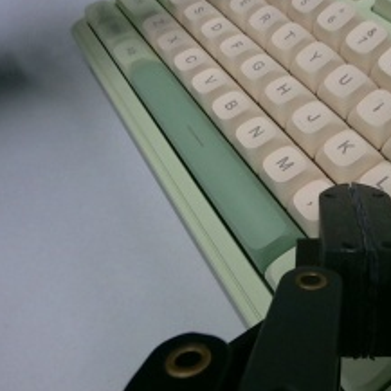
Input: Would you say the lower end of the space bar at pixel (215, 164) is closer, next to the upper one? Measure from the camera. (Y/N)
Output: Y
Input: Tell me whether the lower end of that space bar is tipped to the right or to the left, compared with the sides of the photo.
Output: right
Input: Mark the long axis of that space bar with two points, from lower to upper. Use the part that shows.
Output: (283, 256) and (139, 61)
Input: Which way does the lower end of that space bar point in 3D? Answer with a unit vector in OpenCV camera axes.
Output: x=0.41, y=0.65, z=-0.64
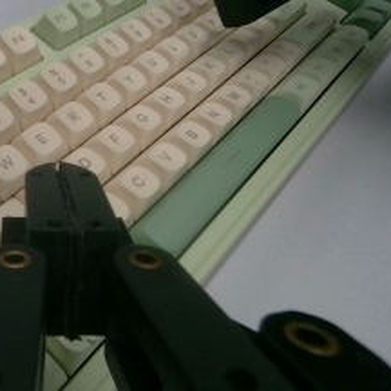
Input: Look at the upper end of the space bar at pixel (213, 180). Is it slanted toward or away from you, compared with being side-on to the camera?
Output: away
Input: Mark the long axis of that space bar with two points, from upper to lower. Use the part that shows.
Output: (292, 100) and (145, 249)
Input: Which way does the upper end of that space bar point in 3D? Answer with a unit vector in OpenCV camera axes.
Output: x=0.50, y=-0.55, z=0.67
